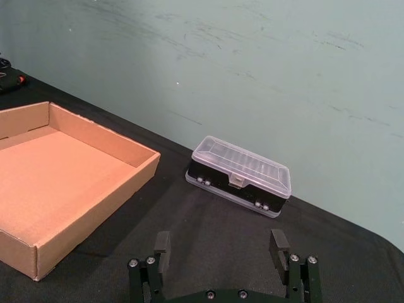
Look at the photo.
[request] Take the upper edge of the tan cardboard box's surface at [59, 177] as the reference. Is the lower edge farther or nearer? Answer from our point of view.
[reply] nearer
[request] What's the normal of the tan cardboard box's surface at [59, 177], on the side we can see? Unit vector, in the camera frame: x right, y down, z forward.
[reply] x=0.31, y=-0.84, z=-0.45
